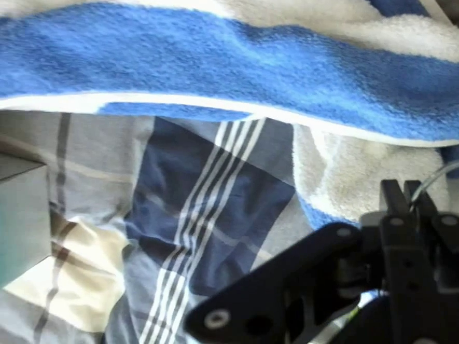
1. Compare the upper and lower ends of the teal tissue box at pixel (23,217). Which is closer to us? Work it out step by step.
Ends: lower (23,283); upper (24,154)
Axis, upper to lower (right, down, forward): x=-0.16, y=0.90, z=0.39
Result: the upper end
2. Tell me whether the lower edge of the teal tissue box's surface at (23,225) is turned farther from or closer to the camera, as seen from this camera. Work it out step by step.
Normal (right, down, forward): x=0.90, y=0.31, z=-0.32
Result: farther from the camera
